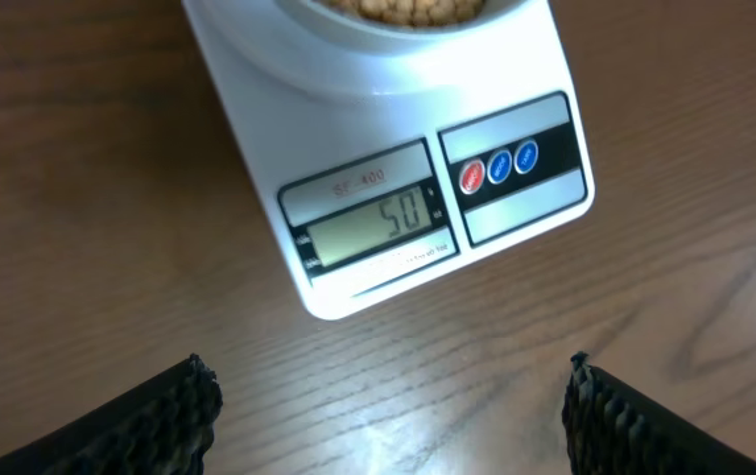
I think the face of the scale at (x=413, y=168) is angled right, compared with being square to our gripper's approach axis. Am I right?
yes
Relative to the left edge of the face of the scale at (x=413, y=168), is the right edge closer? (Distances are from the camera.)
no
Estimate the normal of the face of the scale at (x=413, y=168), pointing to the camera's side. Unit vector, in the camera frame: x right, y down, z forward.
x=0.24, y=0.13, z=-0.96
